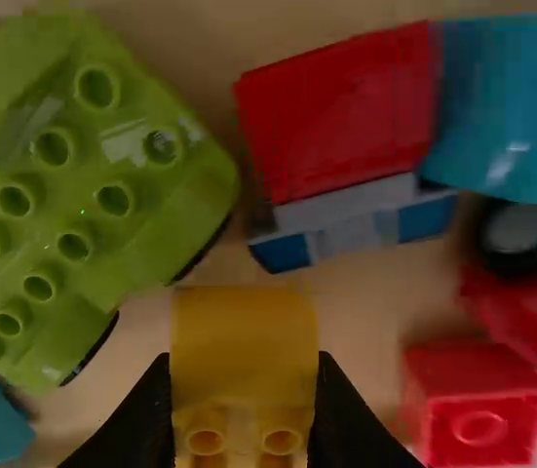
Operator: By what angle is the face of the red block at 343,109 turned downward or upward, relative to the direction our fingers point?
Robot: downward by 8°
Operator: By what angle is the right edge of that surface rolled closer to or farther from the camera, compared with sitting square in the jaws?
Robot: farther from the camera by 1°
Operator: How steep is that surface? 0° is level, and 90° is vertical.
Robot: 11°
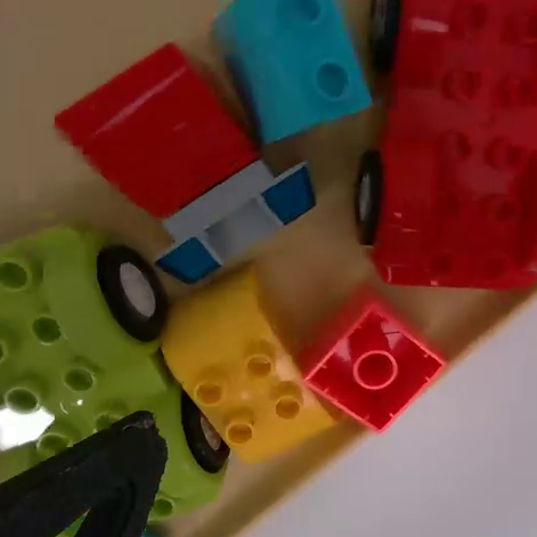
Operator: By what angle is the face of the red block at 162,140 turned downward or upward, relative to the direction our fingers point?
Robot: downward by 13°
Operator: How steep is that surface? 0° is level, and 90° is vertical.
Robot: 25°
